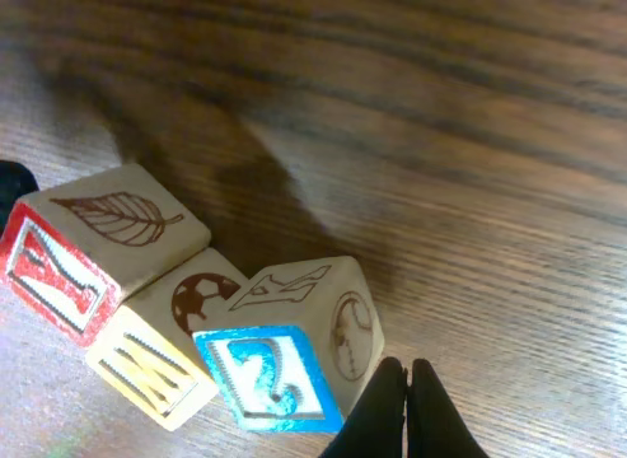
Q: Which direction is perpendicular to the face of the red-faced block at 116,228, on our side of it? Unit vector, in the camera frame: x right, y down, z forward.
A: (0.49, -0.63, -0.61)
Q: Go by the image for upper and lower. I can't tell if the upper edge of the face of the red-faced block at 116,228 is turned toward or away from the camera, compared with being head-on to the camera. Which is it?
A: Away from the camera
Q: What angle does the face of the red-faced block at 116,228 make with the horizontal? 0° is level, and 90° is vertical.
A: 88 deg
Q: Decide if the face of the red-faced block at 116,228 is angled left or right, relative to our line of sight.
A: Right
